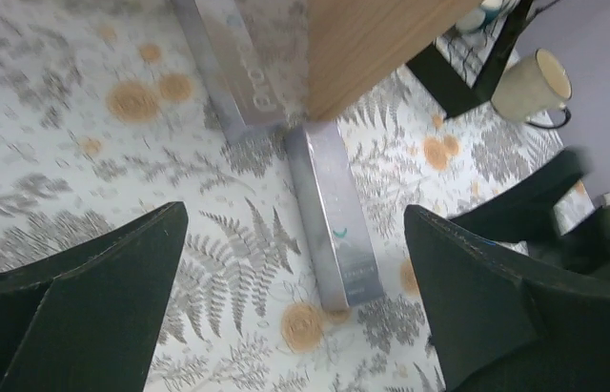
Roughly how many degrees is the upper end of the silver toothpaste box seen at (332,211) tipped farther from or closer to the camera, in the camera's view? Farther from the camera by 8°
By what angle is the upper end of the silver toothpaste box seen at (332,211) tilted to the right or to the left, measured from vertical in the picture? To the left by 13°
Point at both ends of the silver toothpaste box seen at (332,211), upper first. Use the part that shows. (312,121) and (354,307)
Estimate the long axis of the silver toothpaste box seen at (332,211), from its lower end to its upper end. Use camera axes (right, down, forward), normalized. [-0.20, -0.96, 0.18]
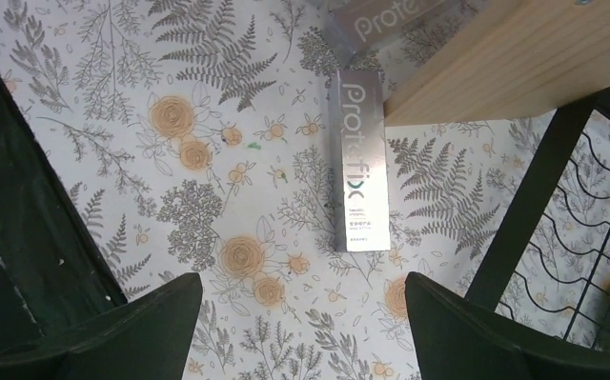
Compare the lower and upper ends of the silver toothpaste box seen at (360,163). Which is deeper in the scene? The upper end
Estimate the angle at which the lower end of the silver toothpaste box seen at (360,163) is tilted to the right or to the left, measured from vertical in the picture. To the right by 3°
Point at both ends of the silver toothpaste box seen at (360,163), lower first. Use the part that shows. (365,251) and (354,68)
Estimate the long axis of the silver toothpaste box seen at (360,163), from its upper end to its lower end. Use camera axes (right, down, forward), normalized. [0.05, 0.99, -0.14]
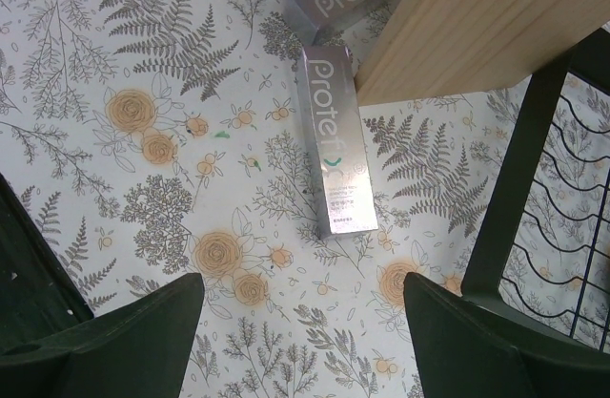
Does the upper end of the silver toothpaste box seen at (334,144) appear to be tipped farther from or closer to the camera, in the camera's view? Farther from the camera
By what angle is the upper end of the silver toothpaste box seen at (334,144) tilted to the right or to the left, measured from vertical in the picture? To the left by 9°
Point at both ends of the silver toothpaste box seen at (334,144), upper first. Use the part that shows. (319,44) and (347,234)
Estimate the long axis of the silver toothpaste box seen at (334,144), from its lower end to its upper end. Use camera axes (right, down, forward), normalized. [-0.13, -0.97, 0.19]
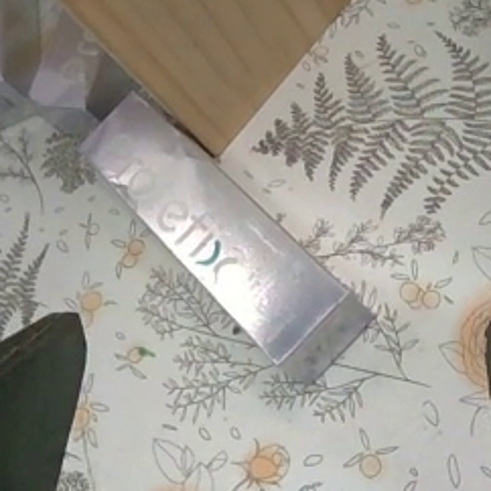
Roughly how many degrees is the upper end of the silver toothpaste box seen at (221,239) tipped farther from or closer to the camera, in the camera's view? Farther from the camera by 36°
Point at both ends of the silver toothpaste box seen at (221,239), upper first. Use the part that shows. (108,116) and (333,360)
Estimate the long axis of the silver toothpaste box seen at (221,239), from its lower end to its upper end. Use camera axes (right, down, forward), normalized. [-0.58, -0.61, 0.54]
